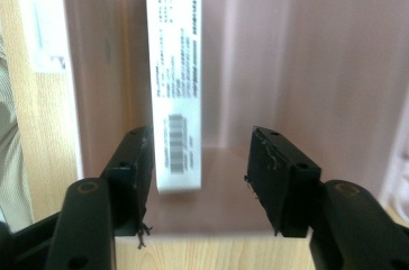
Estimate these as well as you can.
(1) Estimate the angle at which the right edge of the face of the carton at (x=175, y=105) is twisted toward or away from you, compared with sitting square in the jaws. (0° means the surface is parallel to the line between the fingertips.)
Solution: 2° away from me.
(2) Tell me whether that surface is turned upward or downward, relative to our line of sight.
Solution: Downward.
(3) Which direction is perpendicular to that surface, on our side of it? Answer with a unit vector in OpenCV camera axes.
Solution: [0.14, 0.28, -0.95]
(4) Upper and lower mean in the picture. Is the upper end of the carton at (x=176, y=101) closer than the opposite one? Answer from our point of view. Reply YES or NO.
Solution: YES
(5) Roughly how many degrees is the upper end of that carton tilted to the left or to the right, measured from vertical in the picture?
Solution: 0°.
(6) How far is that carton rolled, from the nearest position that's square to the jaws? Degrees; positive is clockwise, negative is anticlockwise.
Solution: -1
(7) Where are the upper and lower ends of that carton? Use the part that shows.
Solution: (x=175, y=0) and (x=177, y=192)
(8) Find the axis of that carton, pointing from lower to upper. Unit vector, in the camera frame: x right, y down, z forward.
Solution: [0.02, -0.96, -0.28]
